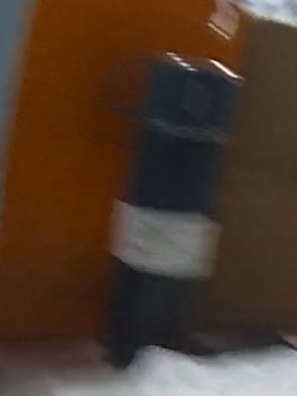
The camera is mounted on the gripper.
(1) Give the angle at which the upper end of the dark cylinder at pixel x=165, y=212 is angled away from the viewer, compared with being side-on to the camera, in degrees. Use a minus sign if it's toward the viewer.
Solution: -7
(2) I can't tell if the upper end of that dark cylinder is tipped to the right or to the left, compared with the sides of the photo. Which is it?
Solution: To the right
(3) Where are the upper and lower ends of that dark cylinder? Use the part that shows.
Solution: x=194, y=57 and x=145, y=368
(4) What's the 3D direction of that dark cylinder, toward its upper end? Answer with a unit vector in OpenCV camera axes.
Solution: [0.14, -0.98, -0.10]
